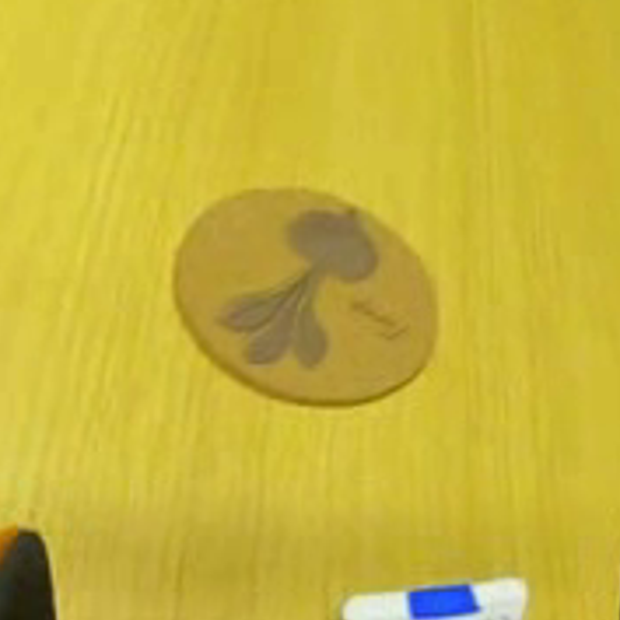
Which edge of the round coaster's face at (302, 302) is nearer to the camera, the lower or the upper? the lower edge
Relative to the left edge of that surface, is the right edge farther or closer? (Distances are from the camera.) farther
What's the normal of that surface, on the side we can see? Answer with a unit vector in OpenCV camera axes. x=0.31, y=-0.52, z=-0.79
